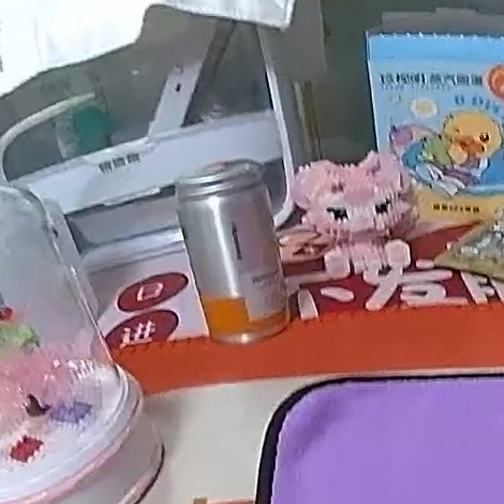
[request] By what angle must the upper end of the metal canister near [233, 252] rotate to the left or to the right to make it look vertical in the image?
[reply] turn it right by 12°
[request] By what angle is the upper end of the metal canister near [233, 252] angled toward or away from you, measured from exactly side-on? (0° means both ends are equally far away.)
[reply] toward by 15°
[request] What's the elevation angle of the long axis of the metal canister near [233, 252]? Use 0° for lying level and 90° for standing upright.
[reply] 82°
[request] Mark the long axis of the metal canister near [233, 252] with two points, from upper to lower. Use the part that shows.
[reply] [214, 164] and [252, 341]
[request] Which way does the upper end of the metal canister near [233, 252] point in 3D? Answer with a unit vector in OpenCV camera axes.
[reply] (-0.19, -0.95, -0.26)
